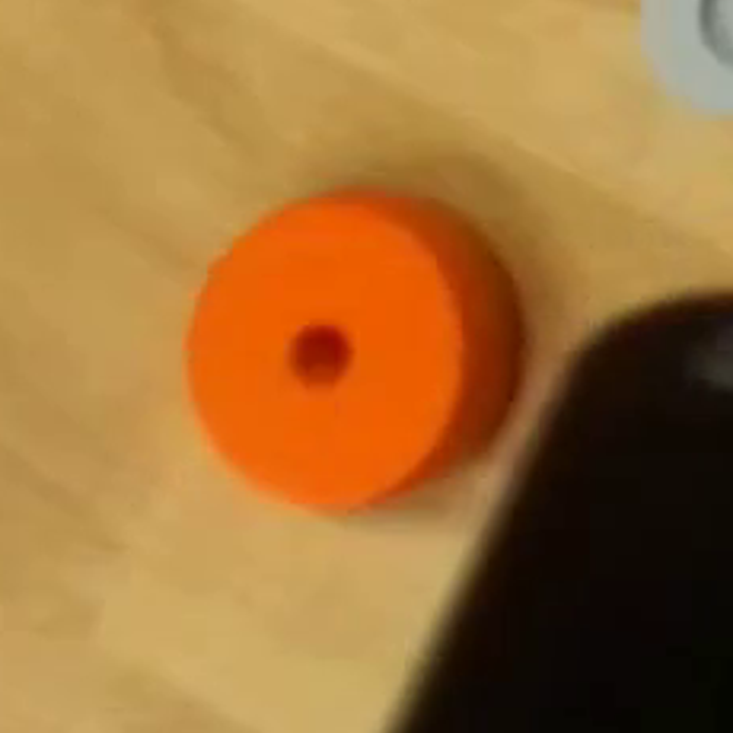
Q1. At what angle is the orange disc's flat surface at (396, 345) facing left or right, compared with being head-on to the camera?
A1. Left by 34 deg

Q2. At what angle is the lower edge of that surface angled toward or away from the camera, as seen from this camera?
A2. Away from the camera by 8 deg

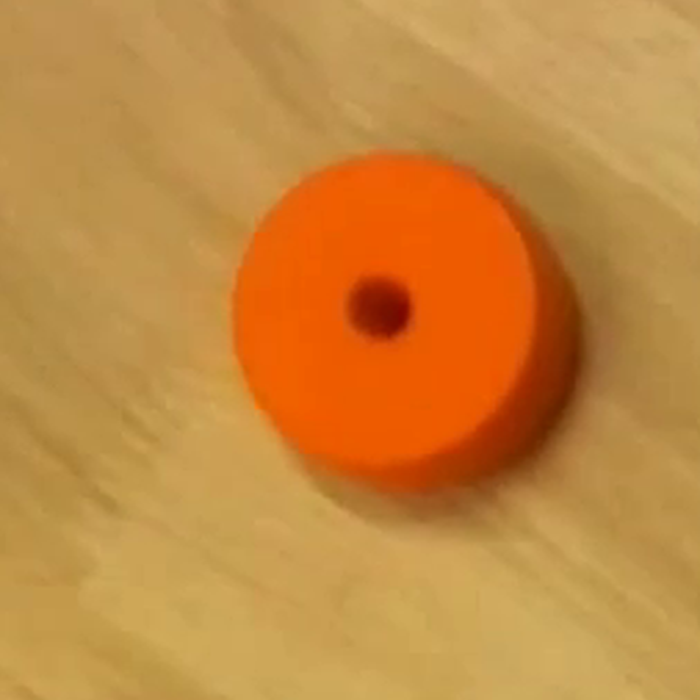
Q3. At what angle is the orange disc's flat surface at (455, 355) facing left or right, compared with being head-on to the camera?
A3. Left by 25 deg

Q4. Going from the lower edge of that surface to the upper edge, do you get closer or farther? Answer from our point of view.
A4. Farther

